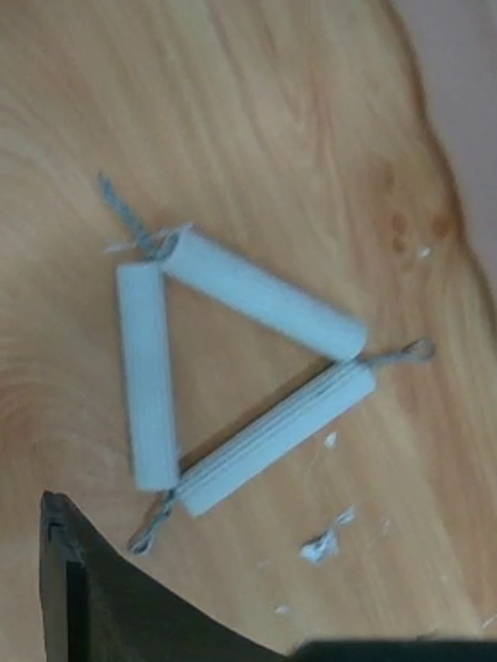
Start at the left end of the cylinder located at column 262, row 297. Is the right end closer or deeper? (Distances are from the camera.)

Deeper

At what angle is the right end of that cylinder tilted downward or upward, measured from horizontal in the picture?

27° downward

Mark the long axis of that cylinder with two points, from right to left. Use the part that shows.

column 362, row 348 and column 169, row 249

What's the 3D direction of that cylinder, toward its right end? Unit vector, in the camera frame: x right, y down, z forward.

[0.78, 0.41, 0.47]

